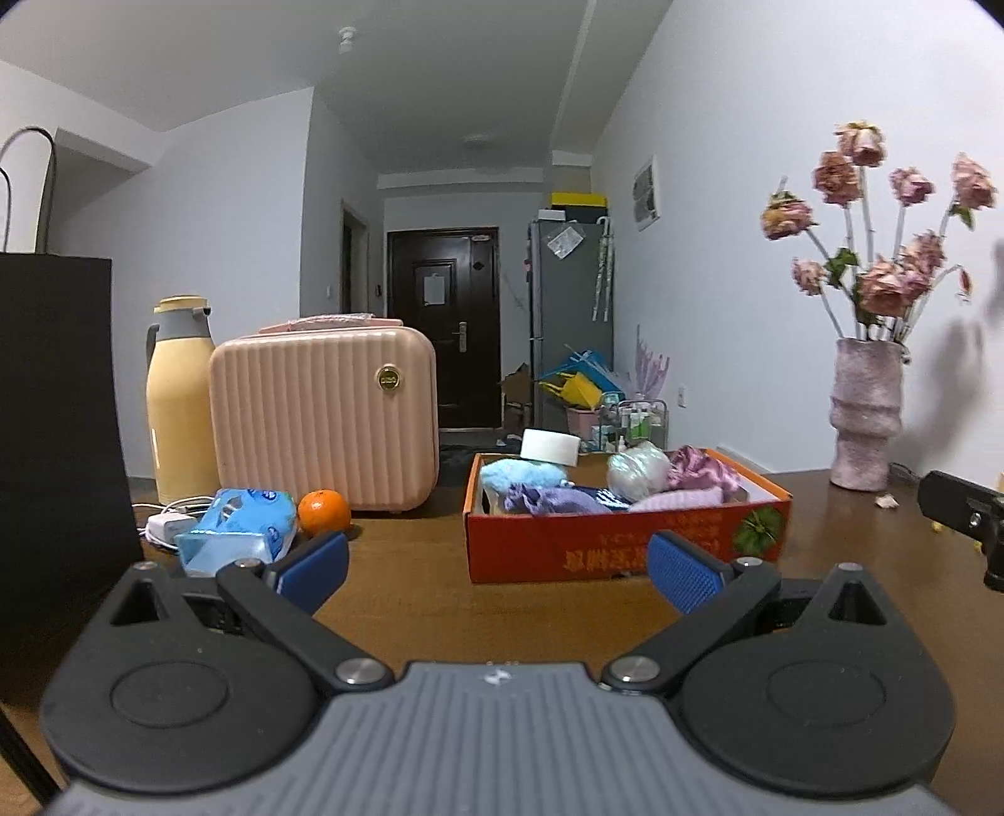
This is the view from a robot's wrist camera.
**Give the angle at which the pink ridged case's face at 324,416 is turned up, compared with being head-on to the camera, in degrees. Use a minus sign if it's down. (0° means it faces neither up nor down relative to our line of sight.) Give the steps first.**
Normal (right, down, forward): x=0.07, y=0.15, z=-0.99
Result: -10

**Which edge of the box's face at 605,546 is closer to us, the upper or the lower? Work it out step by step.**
Normal (right, down, forward): x=0.00, y=0.20, z=-0.98
Result: the upper edge

